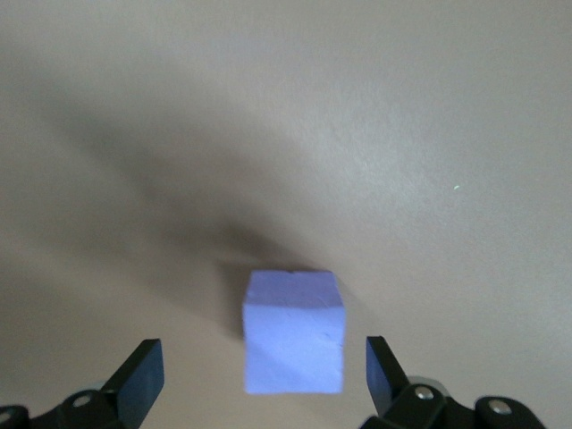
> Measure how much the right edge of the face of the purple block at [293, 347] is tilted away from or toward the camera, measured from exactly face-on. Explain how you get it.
Normal (right, down, forward): (0.00, 0.17, -0.98)
Result: 1° away
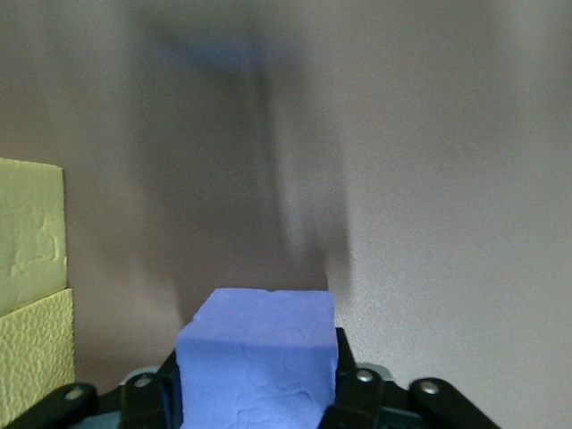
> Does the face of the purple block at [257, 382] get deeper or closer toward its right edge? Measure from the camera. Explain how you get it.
Normal (right, down, forward): (-0.08, 0.02, -1.00)
Result: closer
